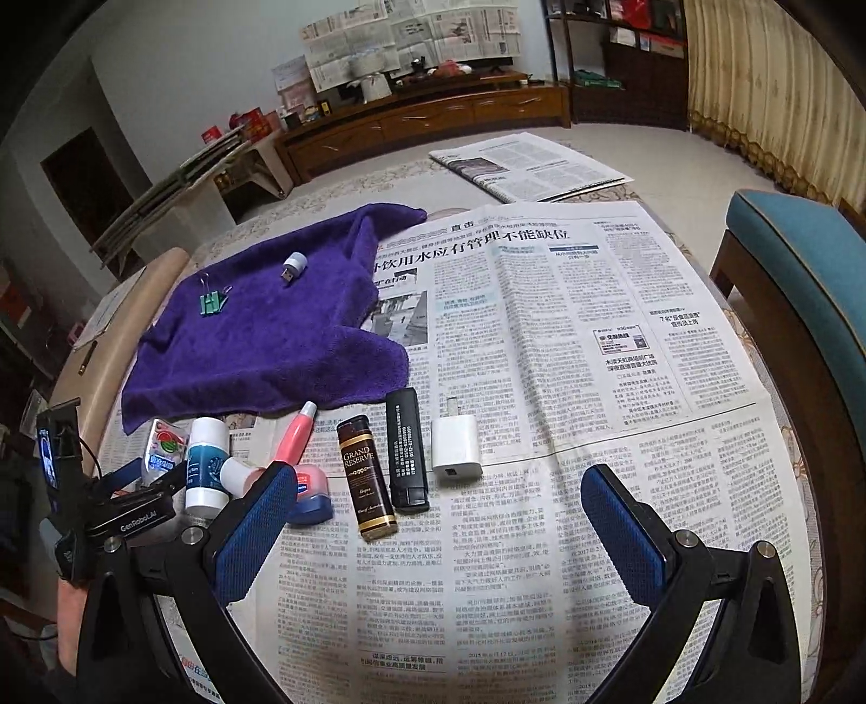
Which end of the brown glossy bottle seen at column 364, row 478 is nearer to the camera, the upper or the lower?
Lower.
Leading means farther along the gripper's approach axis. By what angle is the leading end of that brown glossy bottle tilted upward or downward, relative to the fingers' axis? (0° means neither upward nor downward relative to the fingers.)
Up by 37 degrees.
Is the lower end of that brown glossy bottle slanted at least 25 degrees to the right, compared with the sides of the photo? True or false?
False.
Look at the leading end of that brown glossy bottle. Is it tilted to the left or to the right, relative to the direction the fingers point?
Left.
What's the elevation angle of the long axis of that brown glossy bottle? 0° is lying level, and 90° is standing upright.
1 degree.
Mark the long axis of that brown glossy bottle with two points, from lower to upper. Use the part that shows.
column 380, row 538 and column 350, row 416
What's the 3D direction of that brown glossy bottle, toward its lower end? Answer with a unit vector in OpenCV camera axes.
x=0.30, y=0.72, z=-0.63
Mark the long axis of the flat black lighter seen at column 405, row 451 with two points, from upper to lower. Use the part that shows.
column 401, row 388 and column 411, row 514
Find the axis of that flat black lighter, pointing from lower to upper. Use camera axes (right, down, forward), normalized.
x=-0.11, y=-0.77, z=0.63
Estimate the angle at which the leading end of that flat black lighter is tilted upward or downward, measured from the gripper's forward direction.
Up by 39 degrees.
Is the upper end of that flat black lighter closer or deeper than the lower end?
Deeper.
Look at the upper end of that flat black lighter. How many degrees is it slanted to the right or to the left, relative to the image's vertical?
Left by 5 degrees.
